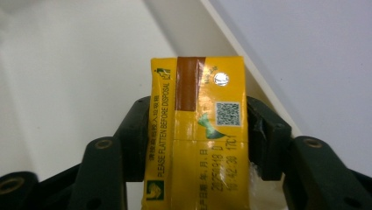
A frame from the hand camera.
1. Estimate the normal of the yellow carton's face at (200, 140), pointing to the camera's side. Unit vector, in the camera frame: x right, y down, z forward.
x=-0.06, y=-0.23, z=-0.97
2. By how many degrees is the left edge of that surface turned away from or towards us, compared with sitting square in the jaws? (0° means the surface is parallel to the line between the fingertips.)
Away by 4°
